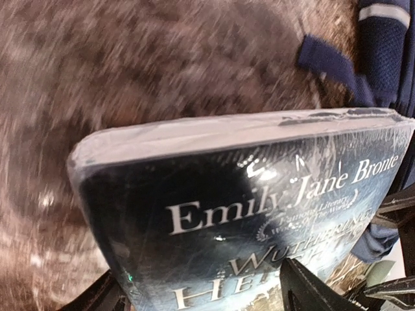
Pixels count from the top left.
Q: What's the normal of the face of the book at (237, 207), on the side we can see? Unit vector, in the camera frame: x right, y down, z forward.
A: x=0.30, y=0.46, z=-0.84
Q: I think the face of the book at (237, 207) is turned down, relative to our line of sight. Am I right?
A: Yes
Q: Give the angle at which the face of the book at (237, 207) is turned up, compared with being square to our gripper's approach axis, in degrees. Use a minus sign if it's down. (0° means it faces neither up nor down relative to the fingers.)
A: -5
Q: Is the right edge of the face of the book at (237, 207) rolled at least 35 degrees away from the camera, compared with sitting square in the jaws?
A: No
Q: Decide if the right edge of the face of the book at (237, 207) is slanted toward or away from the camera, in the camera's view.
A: Away
